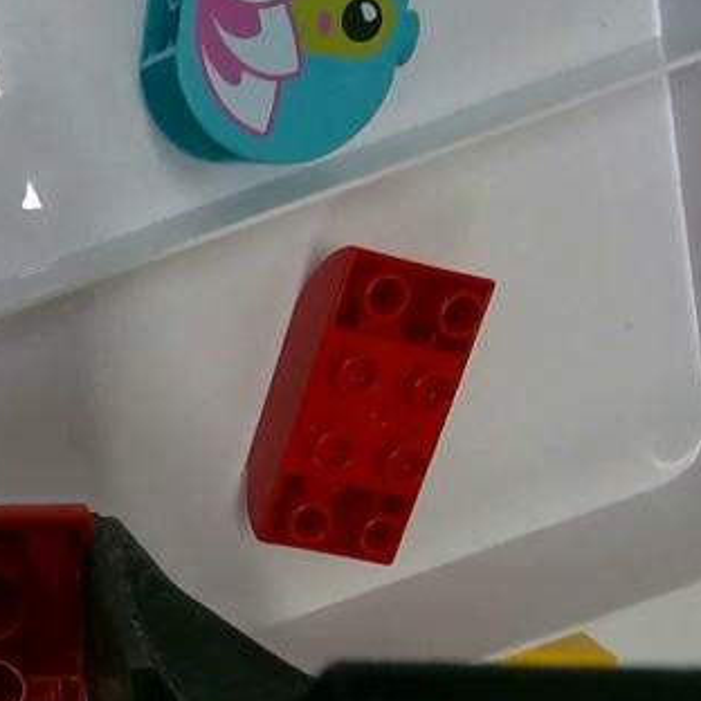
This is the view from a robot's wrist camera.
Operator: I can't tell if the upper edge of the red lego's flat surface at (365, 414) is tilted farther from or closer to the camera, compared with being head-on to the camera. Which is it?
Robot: Closer.
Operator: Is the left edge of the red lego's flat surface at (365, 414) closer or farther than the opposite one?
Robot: Closer.
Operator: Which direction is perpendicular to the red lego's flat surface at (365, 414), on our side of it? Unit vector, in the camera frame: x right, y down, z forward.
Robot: (0.38, 0.20, -0.90)
